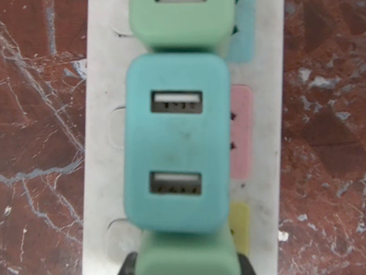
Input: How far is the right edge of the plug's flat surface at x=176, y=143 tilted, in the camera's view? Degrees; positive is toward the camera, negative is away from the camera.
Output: 6
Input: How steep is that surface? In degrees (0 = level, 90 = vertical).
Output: 2°
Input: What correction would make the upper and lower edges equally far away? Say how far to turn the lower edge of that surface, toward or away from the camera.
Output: turn it 7° toward the camera
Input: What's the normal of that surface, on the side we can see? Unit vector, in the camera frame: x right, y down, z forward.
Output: x=-0.09, y=0.10, z=-0.99
